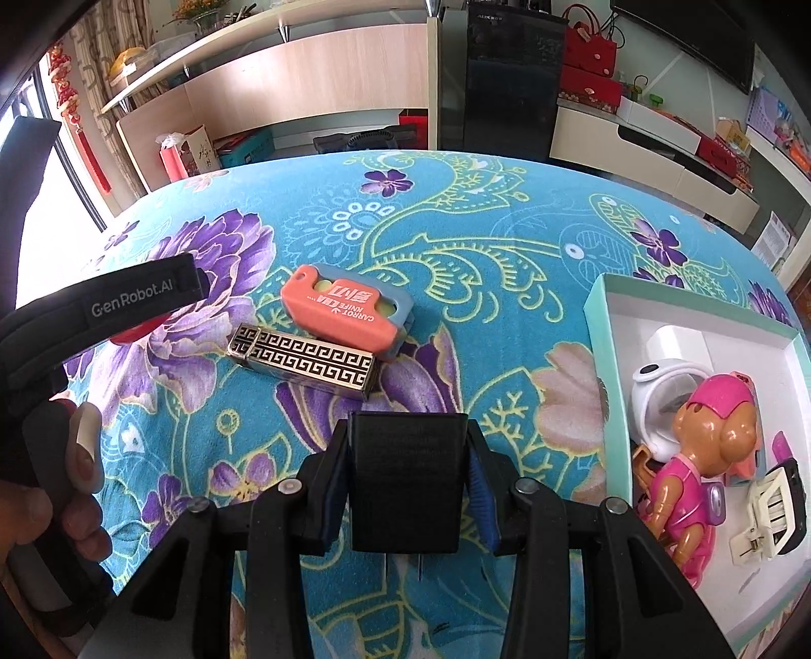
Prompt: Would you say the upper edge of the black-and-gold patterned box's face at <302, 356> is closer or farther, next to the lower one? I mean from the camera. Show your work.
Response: Normal (right, down, forward): (0.00, -0.56, -0.83)
Result: farther

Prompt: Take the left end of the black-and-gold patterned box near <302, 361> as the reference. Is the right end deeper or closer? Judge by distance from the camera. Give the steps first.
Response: Ends: right <376, 380>; left <229, 339>
Axis, left to right (right, down, forward): (0.97, 0.21, -0.15)
Result: closer

